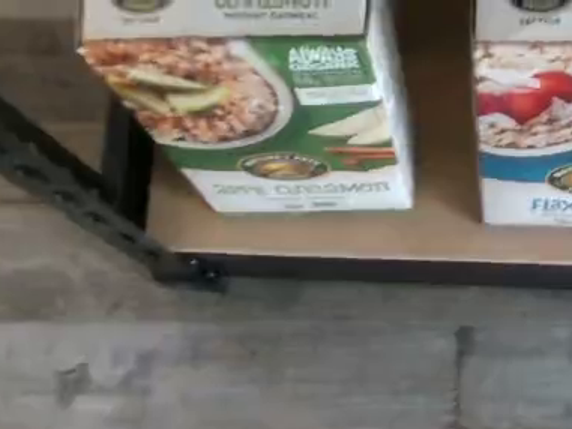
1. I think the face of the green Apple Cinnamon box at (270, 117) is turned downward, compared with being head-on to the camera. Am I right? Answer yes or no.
yes
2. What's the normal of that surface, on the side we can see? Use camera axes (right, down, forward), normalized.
x=-0.05, y=0.94, z=-0.35
